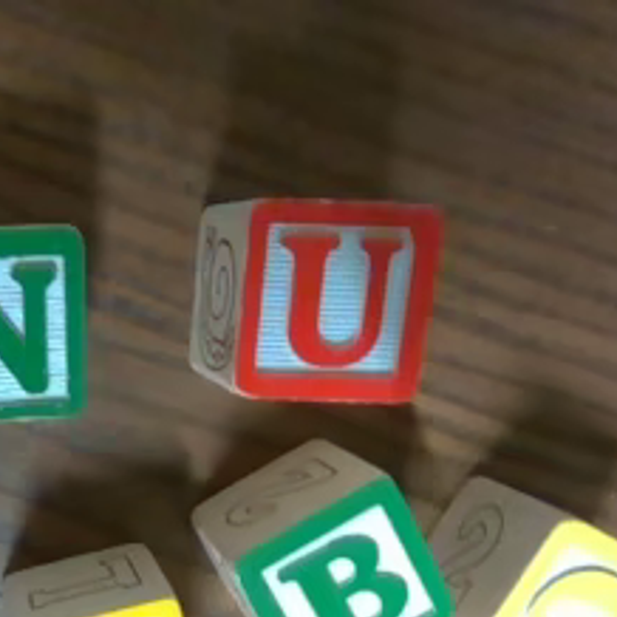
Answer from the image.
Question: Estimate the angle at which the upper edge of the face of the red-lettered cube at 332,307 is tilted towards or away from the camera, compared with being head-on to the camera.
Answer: 5 deg towards

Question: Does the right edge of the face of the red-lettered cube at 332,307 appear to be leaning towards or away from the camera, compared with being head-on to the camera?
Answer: Away

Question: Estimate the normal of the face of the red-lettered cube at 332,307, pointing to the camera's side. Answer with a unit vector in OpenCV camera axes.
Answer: (0.34, 0.08, -0.94)

